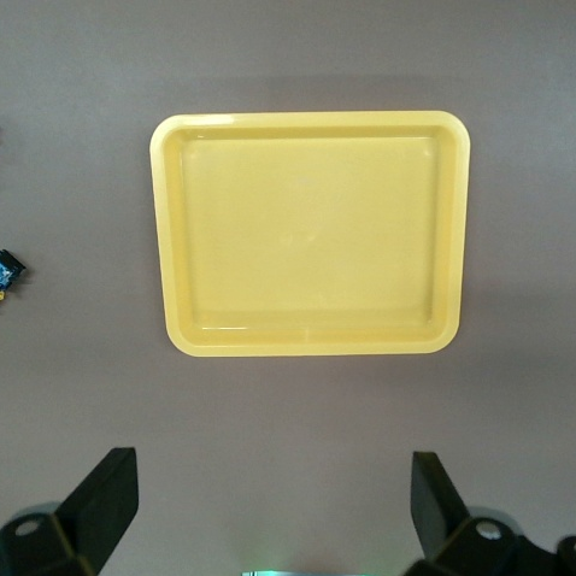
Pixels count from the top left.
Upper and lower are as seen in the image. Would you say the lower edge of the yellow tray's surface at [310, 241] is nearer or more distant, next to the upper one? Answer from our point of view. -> More distant
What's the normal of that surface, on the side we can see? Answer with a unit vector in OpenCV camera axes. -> [-0.04, 0.24, -0.97]
